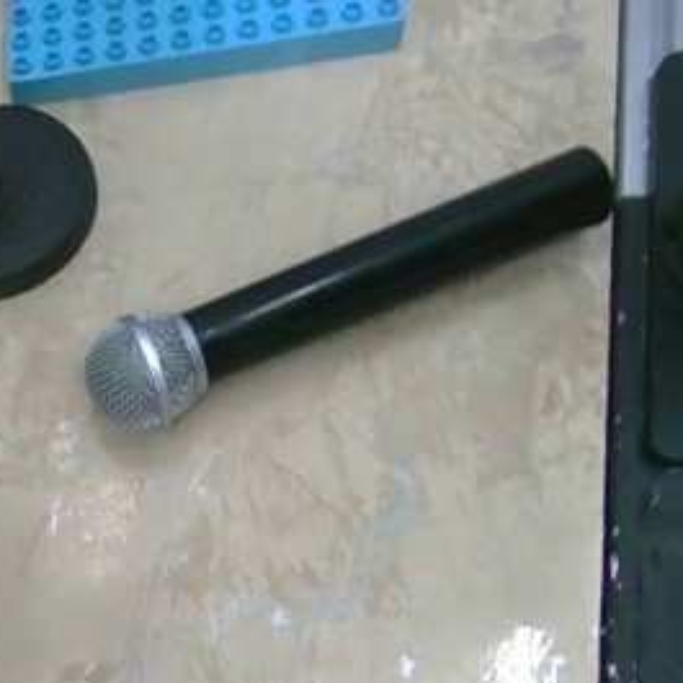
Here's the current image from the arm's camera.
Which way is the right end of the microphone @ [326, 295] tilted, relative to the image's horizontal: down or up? up
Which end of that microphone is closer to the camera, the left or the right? the left end
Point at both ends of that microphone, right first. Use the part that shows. [611, 174] and [90, 395]
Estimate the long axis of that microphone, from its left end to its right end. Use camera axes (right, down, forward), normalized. [0.85, -0.34, 0.40]
